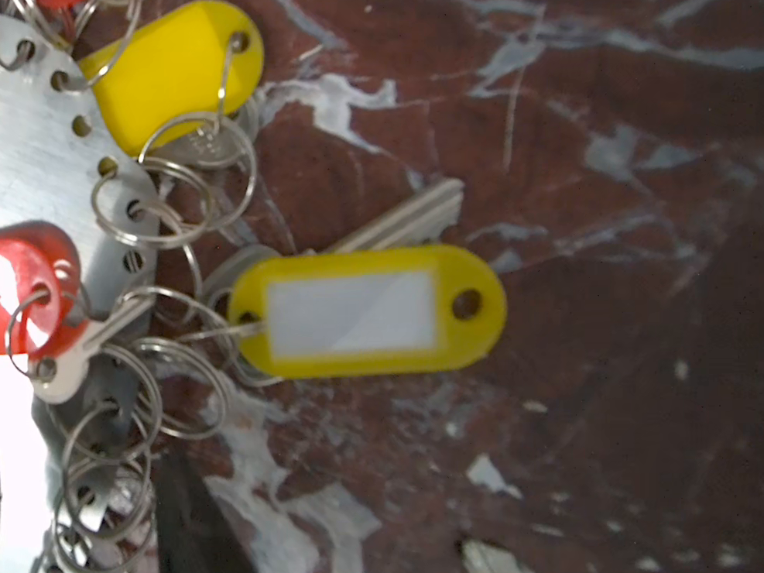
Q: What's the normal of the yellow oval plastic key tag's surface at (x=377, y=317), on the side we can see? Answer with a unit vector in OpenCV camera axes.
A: x=0.41, y=0.22, z=-0.88
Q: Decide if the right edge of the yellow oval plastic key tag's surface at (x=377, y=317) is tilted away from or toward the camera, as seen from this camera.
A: Away.
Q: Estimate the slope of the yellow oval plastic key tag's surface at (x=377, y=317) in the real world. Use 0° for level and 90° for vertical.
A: 6°.
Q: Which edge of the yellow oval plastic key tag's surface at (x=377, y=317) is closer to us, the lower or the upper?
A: Upper.
